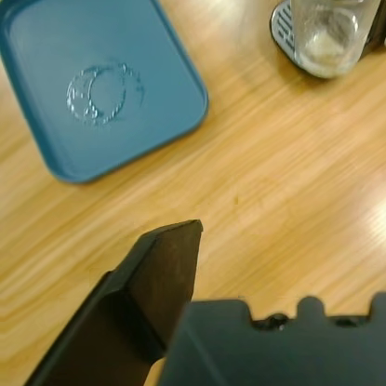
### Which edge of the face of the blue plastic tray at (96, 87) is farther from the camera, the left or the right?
Left

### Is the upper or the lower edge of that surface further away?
Upper

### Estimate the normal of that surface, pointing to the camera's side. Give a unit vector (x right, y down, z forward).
[-0.32, -0.23, -0.92]

